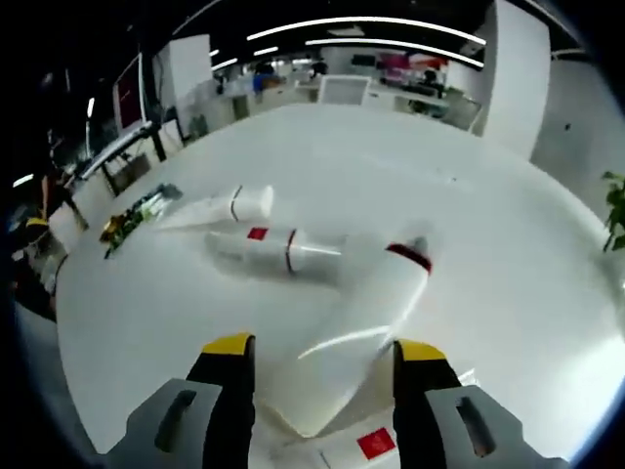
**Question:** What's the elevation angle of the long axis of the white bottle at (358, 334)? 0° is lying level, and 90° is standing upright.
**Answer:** 1°

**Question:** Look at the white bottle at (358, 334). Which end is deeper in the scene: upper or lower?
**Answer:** The upper end

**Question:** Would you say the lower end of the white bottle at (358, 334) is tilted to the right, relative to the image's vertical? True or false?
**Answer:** False

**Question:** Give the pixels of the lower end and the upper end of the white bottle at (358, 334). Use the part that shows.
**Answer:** (283, 422) and (419, 235)

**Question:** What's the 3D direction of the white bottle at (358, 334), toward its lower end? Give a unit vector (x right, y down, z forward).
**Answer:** [-0.64, 0.57, -0.51]

